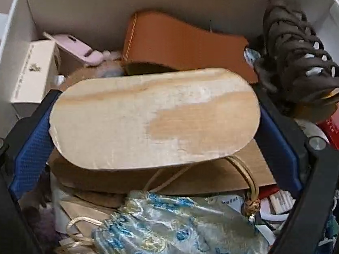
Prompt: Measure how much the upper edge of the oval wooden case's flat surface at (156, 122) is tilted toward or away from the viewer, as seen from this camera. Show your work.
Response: Normal (right, down, forward): (0.04, -0.11, -0.99)
Result: away by 7 deg

